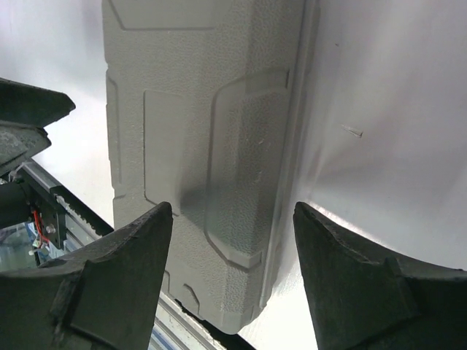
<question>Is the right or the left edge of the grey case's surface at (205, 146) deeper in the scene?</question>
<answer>left</answer>
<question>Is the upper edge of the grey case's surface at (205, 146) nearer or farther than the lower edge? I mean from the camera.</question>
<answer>nearer</answer>
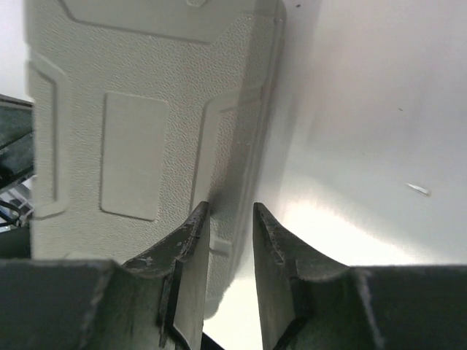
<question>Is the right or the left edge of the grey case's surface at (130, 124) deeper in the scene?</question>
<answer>left</answer>
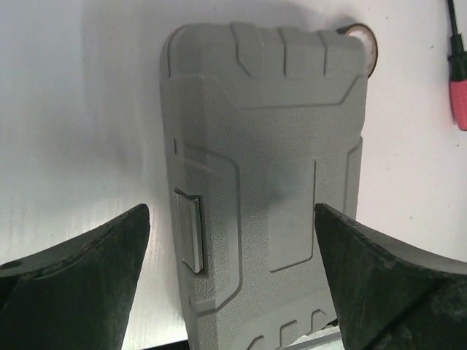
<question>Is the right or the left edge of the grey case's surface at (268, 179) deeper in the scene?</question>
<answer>right</answer>
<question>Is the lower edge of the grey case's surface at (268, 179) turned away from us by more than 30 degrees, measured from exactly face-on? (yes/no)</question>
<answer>no</answer>
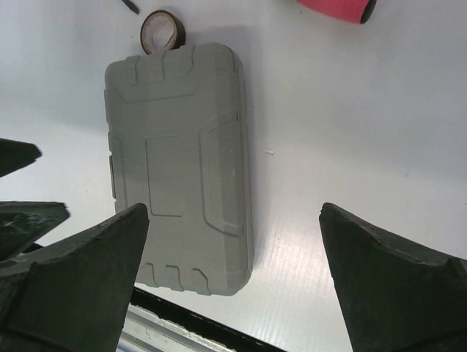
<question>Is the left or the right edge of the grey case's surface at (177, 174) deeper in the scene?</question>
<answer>left</answer>
